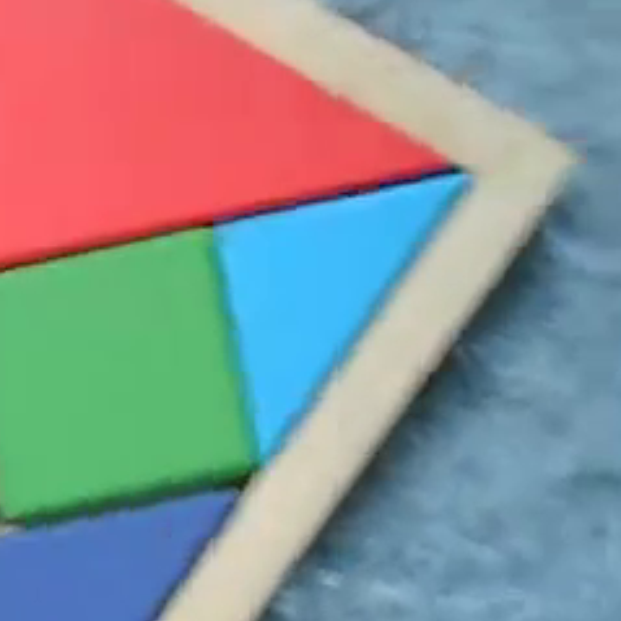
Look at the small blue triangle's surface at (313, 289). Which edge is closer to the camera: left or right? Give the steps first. Normal (right, down, forward): x=0.21, y=-0.23, z=-0.95
Result: Left
